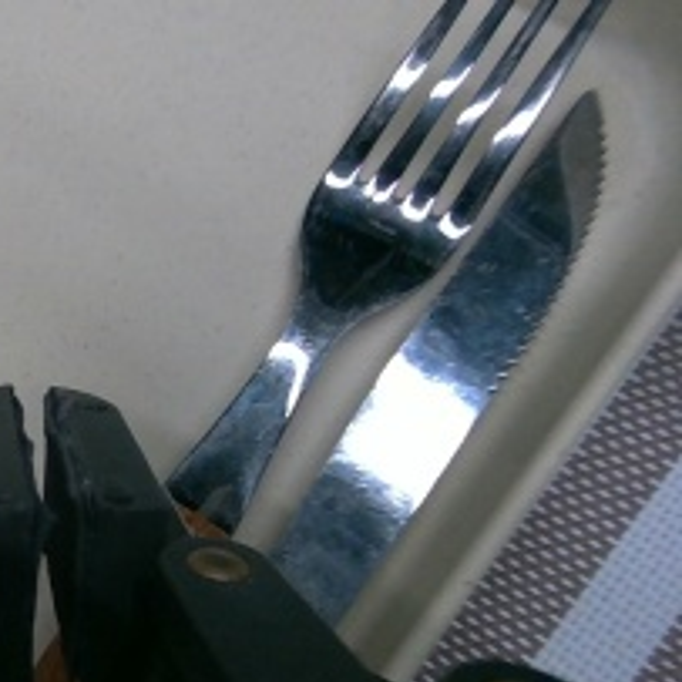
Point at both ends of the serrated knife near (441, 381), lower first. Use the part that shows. (301, 604) and (615, 106)
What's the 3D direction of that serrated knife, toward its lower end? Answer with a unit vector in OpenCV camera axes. x=-0.45, y=0.79, z=-0.43
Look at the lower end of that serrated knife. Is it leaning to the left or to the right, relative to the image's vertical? left
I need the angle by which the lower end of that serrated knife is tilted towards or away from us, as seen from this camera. towards by 28°
